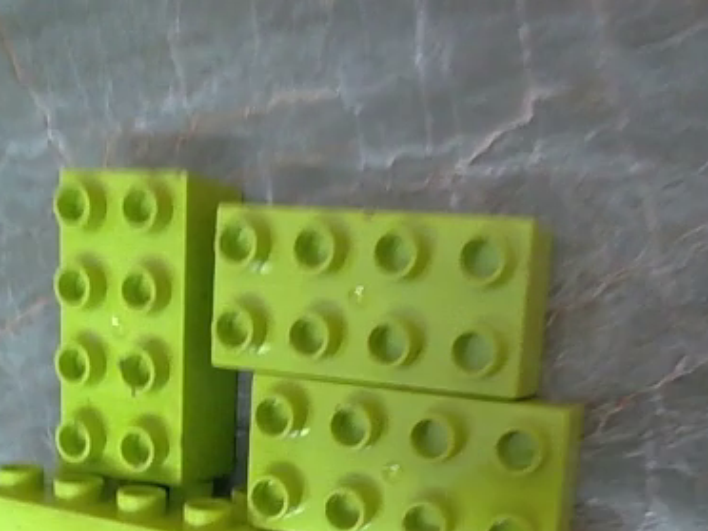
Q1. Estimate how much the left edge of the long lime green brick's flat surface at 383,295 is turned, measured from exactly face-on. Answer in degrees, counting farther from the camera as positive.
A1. 24

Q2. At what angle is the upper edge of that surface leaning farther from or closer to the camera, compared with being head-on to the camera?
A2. 3° farther from the camera.

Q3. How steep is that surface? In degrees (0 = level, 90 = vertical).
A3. 1°.

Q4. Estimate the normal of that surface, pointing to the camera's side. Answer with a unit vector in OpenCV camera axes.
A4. (-0.43, -0.09, -0.90)

